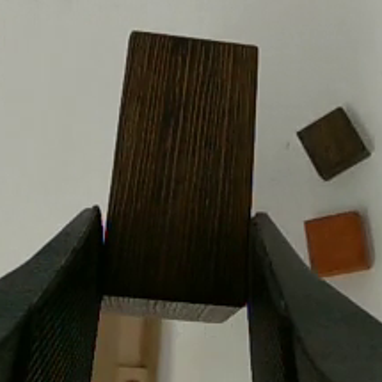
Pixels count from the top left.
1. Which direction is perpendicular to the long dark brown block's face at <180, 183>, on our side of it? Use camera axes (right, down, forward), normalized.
[0.06, -0.29, -0.95]
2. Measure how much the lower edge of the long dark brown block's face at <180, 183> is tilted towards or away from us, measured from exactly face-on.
18 degrees towards us
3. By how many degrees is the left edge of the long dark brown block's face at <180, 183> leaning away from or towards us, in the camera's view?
3 degrees towards us
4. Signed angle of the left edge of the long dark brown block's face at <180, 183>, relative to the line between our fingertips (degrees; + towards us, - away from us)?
4
